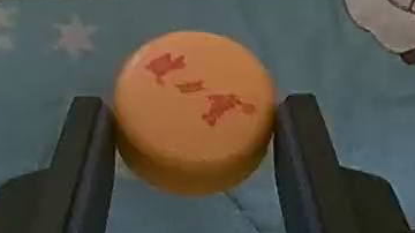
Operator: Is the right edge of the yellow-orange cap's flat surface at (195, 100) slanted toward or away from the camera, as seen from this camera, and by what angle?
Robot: Away from the camera by 6°.
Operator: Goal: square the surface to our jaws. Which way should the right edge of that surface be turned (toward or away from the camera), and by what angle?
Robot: Turn it toward the camera by 5°.
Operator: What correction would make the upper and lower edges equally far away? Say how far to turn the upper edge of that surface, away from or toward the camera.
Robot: Turn it toward the camera by 24°.
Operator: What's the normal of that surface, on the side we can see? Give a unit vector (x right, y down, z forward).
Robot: (0.11, -0.39, -0.91)
